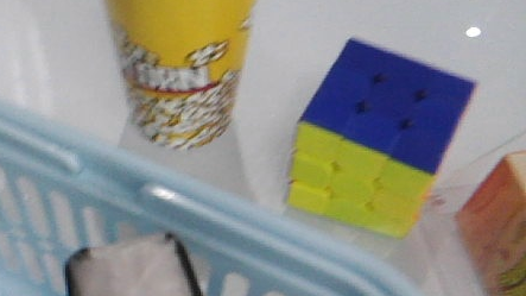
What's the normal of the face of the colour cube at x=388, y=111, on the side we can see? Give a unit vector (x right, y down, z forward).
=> (0.13, -0.62, -0.78)
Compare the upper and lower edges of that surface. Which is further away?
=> The upper edge.
